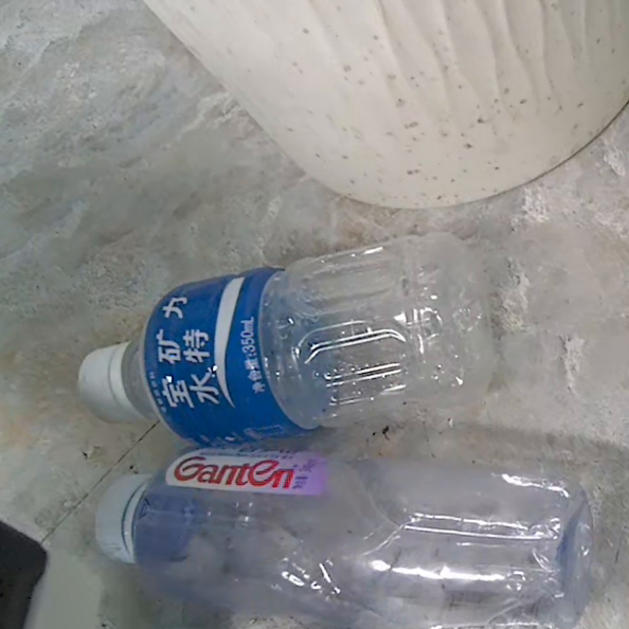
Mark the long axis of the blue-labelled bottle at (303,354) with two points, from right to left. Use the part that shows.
(492,329) and (78,383)
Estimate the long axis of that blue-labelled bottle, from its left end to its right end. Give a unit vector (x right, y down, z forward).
x=0.93, y=-0.13, z=-0.34
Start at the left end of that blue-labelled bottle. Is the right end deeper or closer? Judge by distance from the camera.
closer
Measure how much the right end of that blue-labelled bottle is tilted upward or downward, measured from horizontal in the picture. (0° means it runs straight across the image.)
8° up
